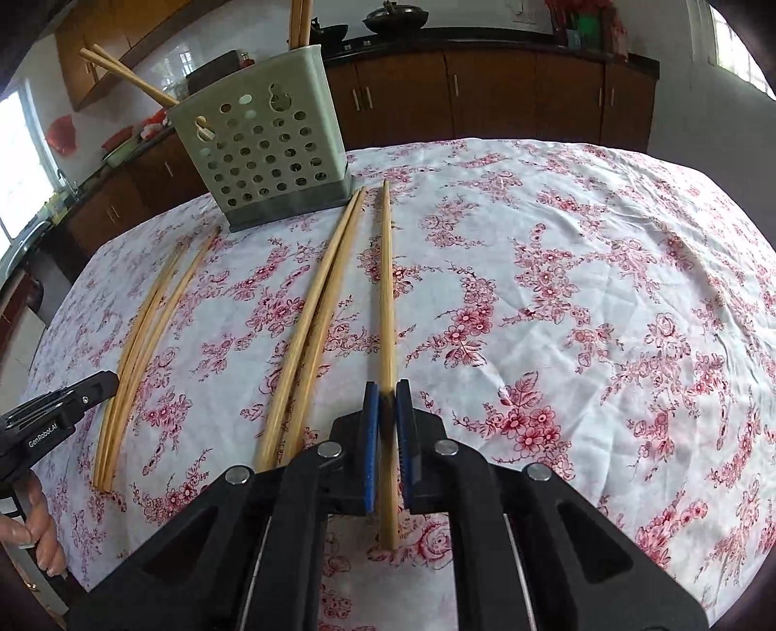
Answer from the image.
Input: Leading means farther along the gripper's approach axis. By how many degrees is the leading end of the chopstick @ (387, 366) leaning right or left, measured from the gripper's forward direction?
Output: 0°.
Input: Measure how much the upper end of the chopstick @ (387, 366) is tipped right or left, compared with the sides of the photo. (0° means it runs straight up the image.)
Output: 0°.
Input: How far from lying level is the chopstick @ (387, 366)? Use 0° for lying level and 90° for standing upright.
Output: 0°.
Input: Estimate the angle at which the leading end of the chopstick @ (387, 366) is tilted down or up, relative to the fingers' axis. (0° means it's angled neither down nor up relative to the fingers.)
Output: Up by 36°.
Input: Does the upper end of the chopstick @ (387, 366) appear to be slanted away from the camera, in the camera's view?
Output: Yes.
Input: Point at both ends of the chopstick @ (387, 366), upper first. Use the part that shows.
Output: (386, 180) and (388, 550)
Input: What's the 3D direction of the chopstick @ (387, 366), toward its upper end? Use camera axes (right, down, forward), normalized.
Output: x=-0.01, y=-0.78, z=0.63
